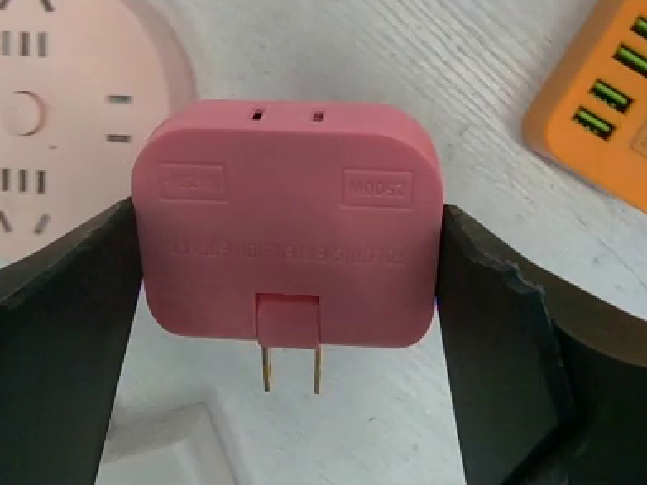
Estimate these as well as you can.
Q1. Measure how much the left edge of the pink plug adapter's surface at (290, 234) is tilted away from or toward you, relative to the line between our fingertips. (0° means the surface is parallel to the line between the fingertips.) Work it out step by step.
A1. Normal (right, down, forward): x=-0.07, y=0.51, z=-0.86
Line between the fingertips: x=1.00, y=0.01, z=0.01
Result: away by 4°

